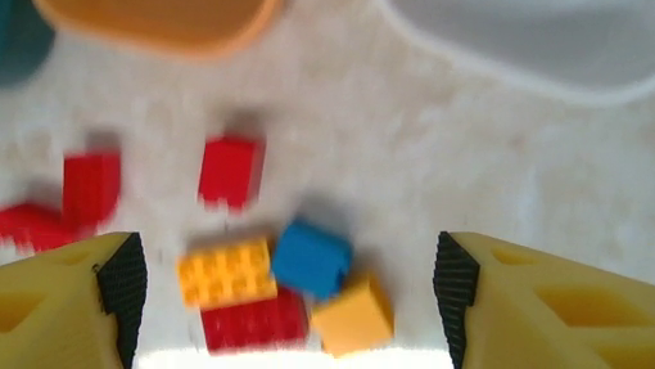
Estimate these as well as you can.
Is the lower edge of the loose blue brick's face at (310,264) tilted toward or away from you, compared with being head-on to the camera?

Away from me

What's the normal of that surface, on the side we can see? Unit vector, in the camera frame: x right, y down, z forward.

[-0.12, 0.16, -0.98]

